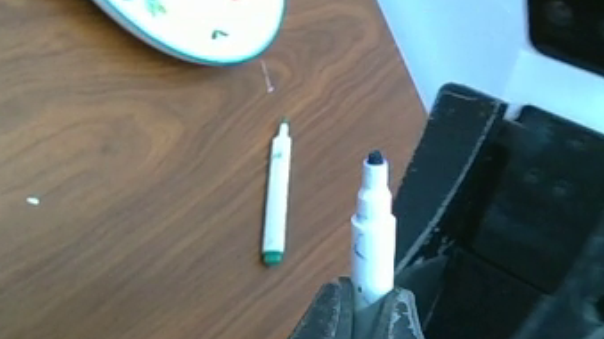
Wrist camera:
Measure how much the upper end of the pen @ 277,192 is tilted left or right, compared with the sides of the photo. Right by 5 deg
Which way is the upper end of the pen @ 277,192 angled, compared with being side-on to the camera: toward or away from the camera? Away
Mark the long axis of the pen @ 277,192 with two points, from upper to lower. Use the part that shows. 283,120 and 271,265
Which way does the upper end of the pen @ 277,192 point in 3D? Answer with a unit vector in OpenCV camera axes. [0.06, -0.85, 0.52]
